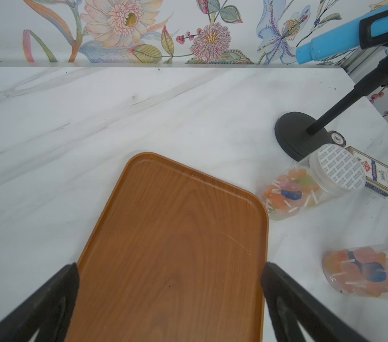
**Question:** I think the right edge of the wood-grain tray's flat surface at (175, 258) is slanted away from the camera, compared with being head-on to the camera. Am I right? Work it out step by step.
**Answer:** Normal (right, down, forward): x=0.28, y=-0.44, z=-0.85
Result: yep

